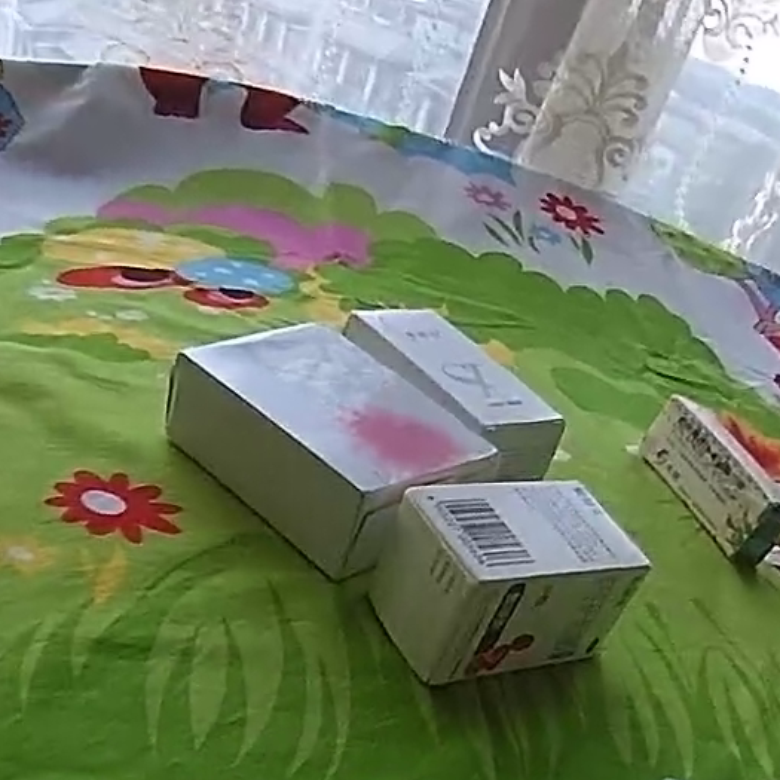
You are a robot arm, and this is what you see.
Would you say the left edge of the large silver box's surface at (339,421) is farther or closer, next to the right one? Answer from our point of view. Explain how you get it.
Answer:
Normal (right, down, forward): [0.30, -0.84, -0.46]
Result: Closer
